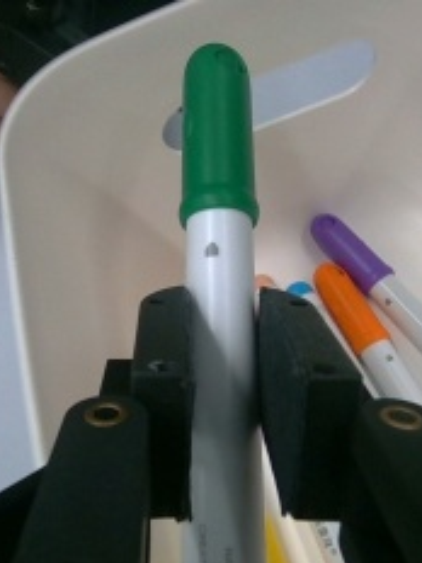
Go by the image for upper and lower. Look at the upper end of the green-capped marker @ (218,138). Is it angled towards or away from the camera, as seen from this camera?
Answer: away from the camera
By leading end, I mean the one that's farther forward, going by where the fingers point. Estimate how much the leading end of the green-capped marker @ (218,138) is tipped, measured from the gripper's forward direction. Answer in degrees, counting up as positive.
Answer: 53
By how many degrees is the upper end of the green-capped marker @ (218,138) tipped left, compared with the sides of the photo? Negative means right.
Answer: 1
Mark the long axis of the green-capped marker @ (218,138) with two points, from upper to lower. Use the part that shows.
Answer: (217,44) and (219,225)
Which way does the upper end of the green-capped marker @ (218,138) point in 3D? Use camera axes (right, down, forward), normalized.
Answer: [0.00, -0.94, 0.35]
